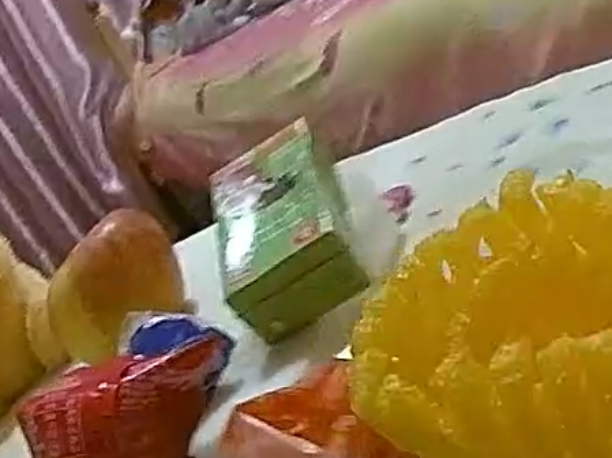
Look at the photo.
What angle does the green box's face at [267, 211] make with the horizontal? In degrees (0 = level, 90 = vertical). 17 degrees
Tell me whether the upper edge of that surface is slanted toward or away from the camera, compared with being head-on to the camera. away
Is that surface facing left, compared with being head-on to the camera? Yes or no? yes
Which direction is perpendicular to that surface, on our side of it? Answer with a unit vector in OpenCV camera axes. (-0.50, -0.65, -0.57)
